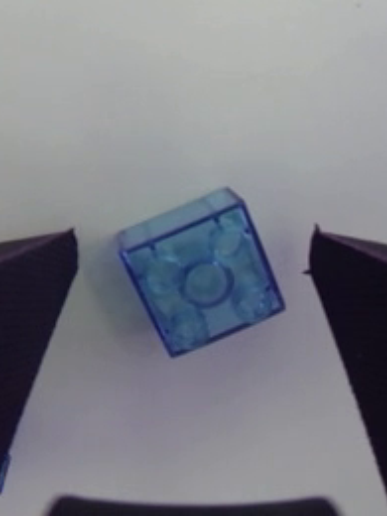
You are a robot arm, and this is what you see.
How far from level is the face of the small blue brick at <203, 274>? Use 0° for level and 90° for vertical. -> 6 degrees.
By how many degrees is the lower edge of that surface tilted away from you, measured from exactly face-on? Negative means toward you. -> 15
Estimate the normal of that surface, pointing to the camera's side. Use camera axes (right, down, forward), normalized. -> x=0.10, y=0.22, z=-0.97
